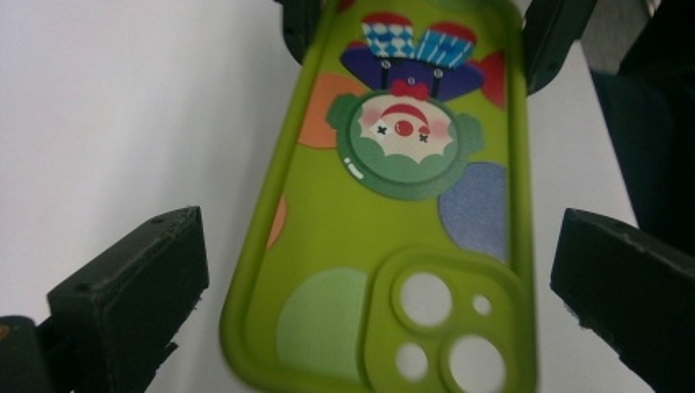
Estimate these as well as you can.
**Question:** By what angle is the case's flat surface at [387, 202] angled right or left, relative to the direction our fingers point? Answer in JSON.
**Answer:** {"direction": "right", "degrees": 3}

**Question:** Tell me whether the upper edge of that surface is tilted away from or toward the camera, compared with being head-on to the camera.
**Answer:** Away.

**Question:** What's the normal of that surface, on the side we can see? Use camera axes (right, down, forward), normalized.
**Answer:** (0.04, -0.39, -0.92)

